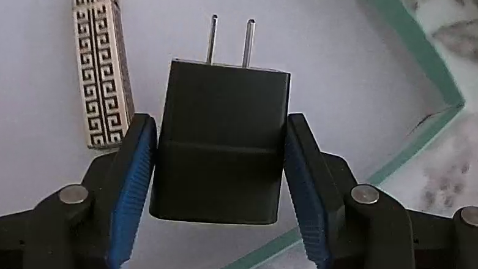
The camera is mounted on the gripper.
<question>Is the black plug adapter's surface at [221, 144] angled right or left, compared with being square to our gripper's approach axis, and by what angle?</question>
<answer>5 degrees right</answer>
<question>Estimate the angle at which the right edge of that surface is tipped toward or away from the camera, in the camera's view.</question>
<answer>6 degrees away</answer>
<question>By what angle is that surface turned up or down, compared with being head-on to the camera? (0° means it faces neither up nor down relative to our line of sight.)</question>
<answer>3 degrees down</answer>
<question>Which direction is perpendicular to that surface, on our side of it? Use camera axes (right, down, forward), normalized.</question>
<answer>x=0.15, y=0.02, z=-0.99</answer>
